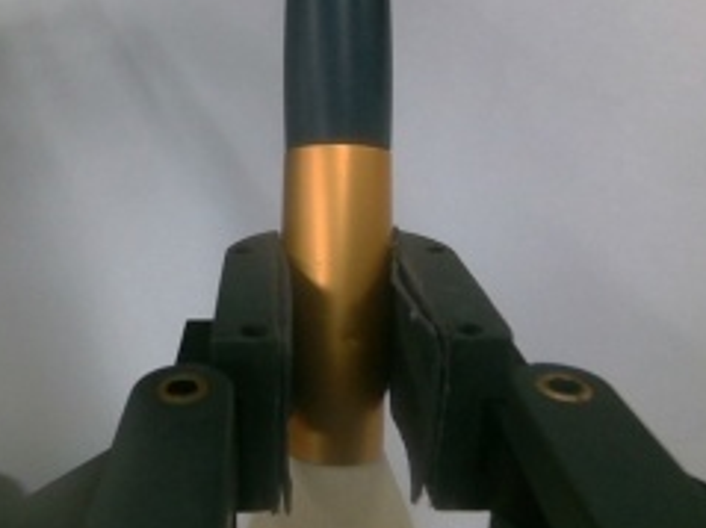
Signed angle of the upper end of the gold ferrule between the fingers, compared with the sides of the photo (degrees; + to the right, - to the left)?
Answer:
-2
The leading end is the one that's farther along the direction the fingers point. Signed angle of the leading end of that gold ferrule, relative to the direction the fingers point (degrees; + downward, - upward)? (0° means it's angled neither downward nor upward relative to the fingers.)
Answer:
-75
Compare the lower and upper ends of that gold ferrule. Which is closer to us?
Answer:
the upper end
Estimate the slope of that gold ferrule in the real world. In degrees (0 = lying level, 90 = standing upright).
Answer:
36 deg
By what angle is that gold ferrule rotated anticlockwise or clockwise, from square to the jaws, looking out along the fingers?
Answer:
anticlockwise by 3 deg
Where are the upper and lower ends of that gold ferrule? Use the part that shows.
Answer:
(334, 145) and (347, 464)
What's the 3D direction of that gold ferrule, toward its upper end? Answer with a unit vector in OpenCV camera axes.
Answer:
[-0.04, -1.00, -0.08]
